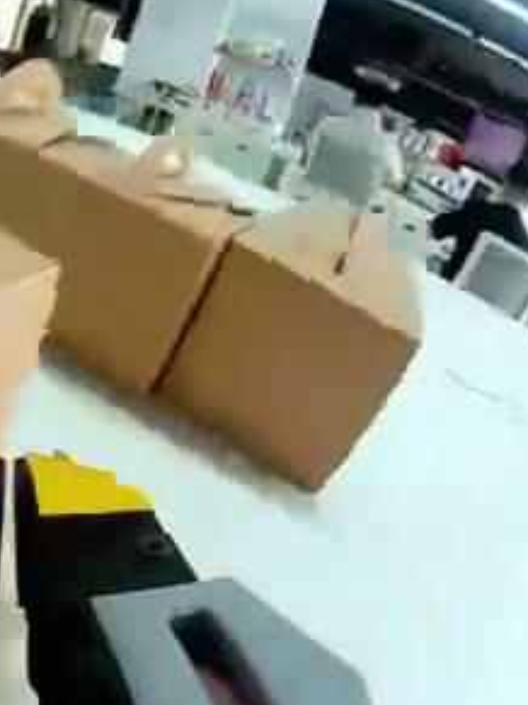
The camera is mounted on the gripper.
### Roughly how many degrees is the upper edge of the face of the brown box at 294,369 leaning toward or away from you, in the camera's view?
23 degrees toward

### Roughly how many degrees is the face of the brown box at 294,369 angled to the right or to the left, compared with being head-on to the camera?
7 degrees left

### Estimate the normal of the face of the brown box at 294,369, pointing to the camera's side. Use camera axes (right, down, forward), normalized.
[-0.17, 0.36, -0.92]

